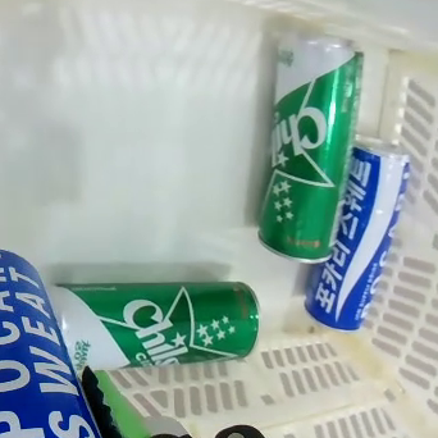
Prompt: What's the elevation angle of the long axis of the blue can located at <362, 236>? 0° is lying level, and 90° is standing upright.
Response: 2 degrees

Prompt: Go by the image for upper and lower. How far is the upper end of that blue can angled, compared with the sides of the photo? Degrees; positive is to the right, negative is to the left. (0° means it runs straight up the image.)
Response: 18

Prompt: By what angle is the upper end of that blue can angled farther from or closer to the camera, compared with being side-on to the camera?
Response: Closer by 19 degrees

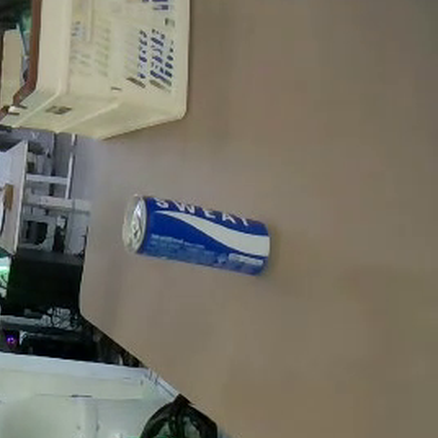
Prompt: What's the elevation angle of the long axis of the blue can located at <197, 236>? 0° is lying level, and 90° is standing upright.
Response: 85 degrees

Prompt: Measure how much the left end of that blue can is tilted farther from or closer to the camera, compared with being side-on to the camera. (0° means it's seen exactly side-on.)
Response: Closer by 23 degrees

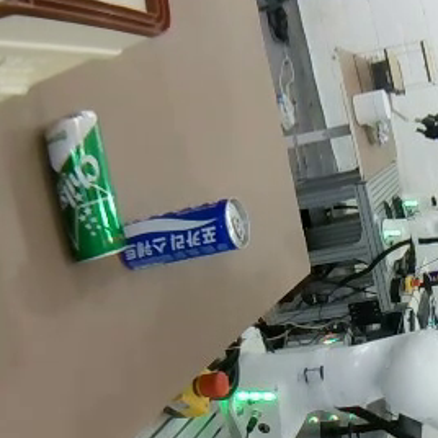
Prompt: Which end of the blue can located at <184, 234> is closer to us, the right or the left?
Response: Right

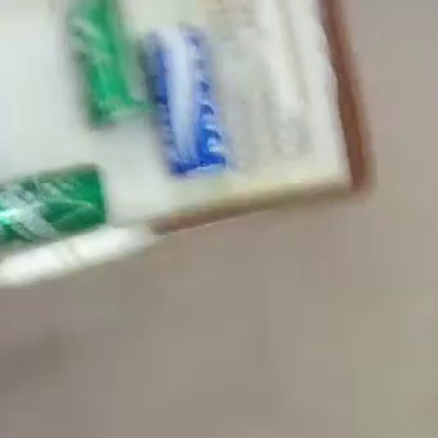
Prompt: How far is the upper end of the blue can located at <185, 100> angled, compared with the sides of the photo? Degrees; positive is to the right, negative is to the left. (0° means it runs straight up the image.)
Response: -13

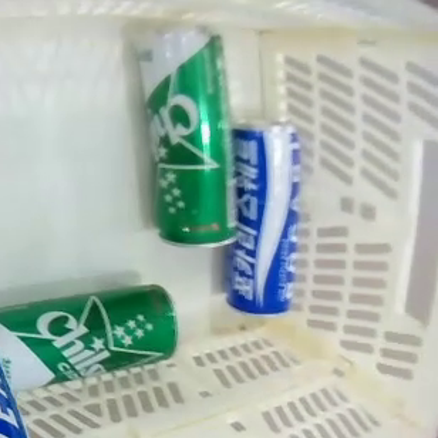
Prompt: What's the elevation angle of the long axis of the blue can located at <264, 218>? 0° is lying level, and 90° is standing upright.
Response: 1 degree

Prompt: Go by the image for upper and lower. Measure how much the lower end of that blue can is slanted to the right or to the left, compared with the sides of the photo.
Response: Left by 3 degrees

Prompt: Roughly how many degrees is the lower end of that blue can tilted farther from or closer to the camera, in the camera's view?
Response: Farther by 14 degrees

